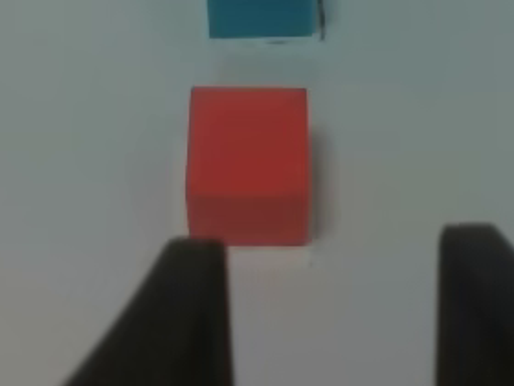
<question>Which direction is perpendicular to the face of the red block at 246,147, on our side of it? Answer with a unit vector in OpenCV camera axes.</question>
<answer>x=0.03, y=-0.43, z=-0.90</answer>
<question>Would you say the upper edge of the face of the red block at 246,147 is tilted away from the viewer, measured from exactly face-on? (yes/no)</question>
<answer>yes</answer>
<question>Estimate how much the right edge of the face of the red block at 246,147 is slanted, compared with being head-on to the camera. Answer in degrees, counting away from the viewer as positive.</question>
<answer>1</answer>
